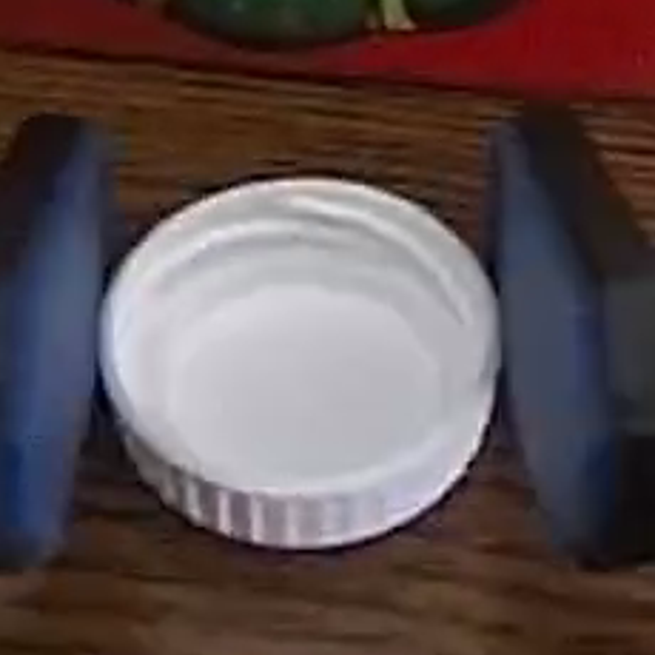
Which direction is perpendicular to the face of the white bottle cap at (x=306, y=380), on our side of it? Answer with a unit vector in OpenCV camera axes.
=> (0.02, 0.16, -0.99)
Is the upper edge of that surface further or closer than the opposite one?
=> closer
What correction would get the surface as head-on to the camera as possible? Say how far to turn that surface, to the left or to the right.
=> turn it left by 1 degree
